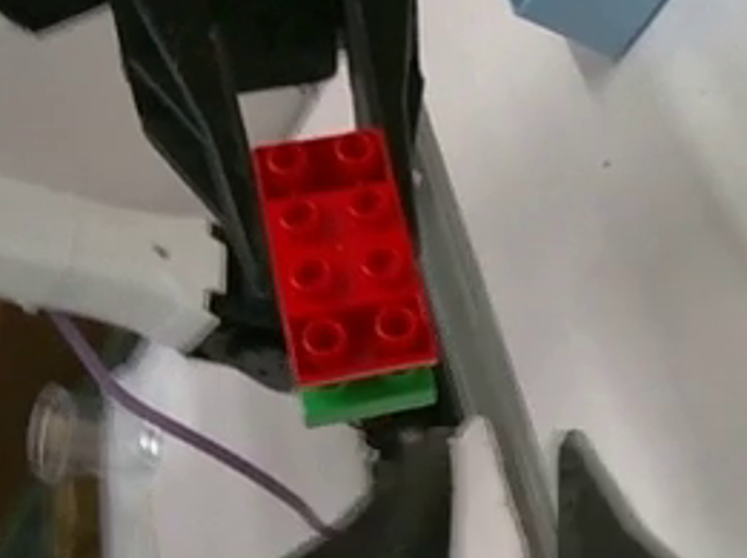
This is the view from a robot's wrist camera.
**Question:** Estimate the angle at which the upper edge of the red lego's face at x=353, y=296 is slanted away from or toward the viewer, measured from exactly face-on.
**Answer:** away by 27 deg

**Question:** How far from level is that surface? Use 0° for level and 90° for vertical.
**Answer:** 60 deg

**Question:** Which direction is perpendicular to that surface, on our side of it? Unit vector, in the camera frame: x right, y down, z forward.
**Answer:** x=0.00, y=-0.47, z=-0.88

